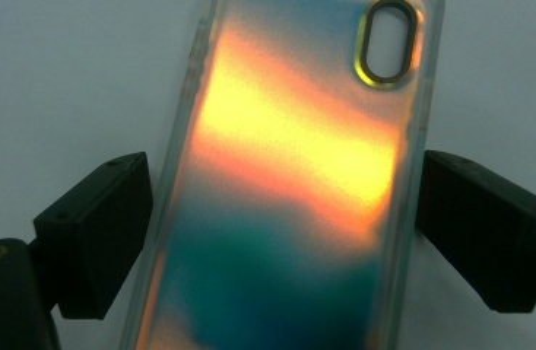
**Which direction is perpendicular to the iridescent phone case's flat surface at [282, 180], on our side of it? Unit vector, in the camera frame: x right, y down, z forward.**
(0.06, -0.26, -0.96)

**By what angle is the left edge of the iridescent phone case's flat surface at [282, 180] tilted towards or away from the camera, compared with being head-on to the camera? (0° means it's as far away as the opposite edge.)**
towards the camera by 6°

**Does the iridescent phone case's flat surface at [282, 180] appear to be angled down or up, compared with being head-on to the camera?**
up

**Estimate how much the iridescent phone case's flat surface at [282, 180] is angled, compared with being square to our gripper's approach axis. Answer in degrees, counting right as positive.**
2

